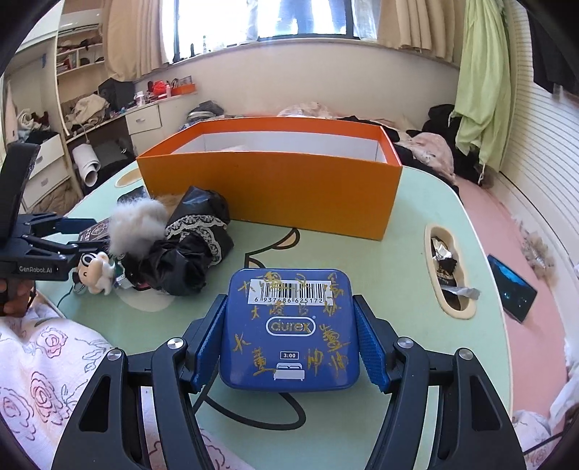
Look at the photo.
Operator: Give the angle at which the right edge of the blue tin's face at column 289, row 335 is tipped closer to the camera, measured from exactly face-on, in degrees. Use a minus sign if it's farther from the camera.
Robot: -1
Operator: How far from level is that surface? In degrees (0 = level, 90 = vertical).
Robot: 12 deg.
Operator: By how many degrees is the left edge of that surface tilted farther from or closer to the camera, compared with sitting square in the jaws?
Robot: 0 deg.
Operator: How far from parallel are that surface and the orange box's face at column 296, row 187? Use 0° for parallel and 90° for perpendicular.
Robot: 83 deg.
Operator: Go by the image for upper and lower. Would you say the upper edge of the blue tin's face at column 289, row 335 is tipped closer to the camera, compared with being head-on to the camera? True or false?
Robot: False.
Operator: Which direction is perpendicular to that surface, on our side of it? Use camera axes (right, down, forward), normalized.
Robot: x=0.01, y=-0.61, z=-0.79
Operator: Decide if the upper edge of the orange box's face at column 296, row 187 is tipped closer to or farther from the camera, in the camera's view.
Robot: Closer.
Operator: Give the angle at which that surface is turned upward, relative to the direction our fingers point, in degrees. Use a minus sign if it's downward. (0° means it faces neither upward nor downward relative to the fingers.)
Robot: -33
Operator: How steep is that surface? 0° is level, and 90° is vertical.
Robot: 86 deg.
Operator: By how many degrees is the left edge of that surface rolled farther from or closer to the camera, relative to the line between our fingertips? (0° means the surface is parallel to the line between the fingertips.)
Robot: Farther by 15 deg.
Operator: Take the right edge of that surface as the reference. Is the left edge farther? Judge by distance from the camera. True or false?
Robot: True.
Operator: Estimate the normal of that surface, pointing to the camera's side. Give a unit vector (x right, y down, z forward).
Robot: x=-0.25, y=0.69, z=-0.68
